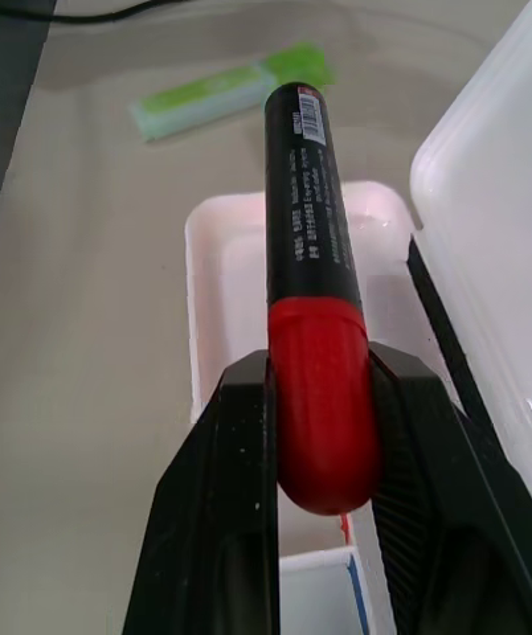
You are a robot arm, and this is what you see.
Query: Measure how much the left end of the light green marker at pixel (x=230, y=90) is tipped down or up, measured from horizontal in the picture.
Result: 21 degrees down
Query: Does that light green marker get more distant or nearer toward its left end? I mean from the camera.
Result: nearer
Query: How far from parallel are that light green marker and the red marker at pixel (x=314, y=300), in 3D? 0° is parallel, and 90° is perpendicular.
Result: 64 degrees
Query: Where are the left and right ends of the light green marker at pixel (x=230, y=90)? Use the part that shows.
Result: (x=137, y=126) and (x=326, y=53)
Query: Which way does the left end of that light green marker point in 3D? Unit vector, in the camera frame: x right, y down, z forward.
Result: x=-0.88, y=0.44, z=-0.18
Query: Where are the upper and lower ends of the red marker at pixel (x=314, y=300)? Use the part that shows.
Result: (x=291, y=84) and (x=337, y=513)
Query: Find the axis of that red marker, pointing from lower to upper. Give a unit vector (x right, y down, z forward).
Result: x=-0.02, y=-0.76, z=0.65
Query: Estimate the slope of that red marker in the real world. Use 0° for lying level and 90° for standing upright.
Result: 6 degrees
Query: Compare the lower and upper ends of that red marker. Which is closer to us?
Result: the lower end
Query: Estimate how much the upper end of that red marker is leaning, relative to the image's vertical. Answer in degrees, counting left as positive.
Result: 6
